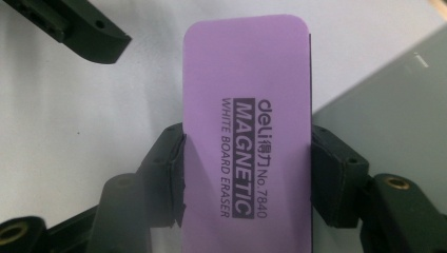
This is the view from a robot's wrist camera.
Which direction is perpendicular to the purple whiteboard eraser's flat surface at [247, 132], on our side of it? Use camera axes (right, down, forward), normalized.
x=-0.18, y=-0.02, z=-0.98
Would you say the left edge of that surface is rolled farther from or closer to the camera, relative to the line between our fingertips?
Farther from the camera.
